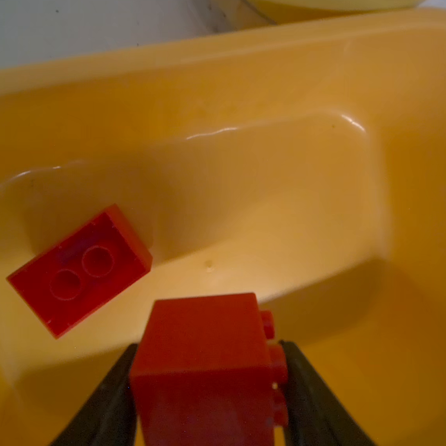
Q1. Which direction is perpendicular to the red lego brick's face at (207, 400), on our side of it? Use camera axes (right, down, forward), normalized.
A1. [0.07, 0.26, -0.96]

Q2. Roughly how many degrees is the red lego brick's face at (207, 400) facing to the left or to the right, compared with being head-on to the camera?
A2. right by 2°

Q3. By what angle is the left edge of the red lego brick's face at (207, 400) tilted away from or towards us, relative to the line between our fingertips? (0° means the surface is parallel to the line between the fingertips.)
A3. towards by 2°

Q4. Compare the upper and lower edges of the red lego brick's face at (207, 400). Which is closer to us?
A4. upper

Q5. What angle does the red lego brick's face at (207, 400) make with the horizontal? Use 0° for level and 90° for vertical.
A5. 9°

